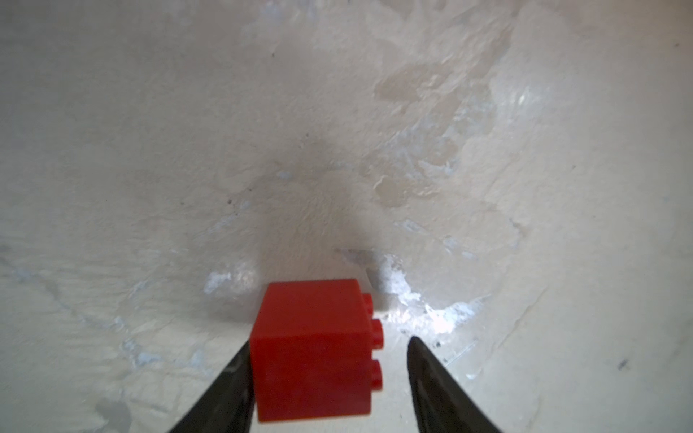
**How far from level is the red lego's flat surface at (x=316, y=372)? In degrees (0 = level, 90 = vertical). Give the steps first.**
Normal (right, down, forward): [0.10, 0.18, -0.98]
Up: [0.11, 0.24, -0.97]
Result: 4°

